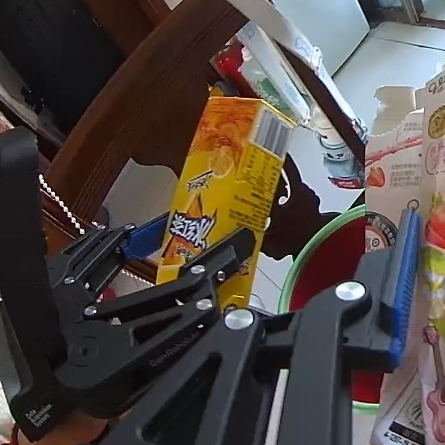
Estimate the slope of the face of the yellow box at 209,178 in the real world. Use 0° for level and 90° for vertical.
13°
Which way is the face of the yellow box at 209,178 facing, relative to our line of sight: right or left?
left
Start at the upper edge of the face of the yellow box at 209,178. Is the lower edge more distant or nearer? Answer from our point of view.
nearer
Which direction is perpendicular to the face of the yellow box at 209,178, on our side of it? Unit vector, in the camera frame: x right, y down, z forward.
[-0.70, -0.20, -0.69]
